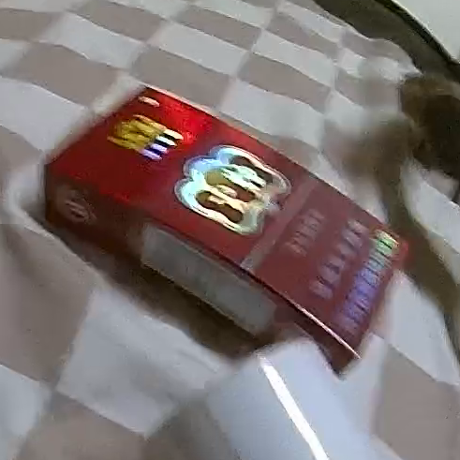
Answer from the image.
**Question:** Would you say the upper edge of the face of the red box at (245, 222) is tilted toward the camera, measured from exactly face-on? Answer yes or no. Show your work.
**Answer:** Normal (right, down, forward): [0.29, -0.66, -0.70]
Result: no

